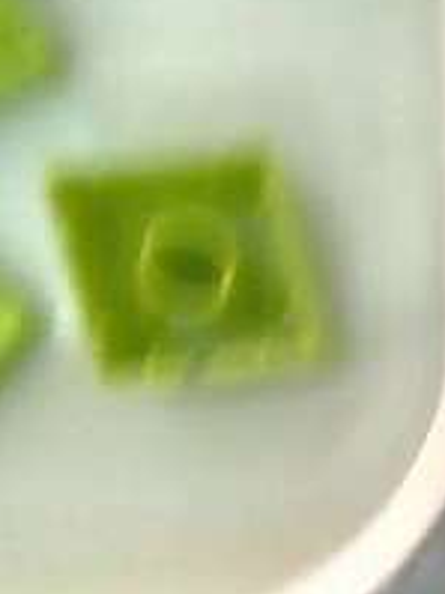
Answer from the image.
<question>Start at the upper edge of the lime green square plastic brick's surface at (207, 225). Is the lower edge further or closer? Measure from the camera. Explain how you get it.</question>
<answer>Normal (right, down, forward): (-0.25, -0.13, -0.96)
Result: Closer.</answer>
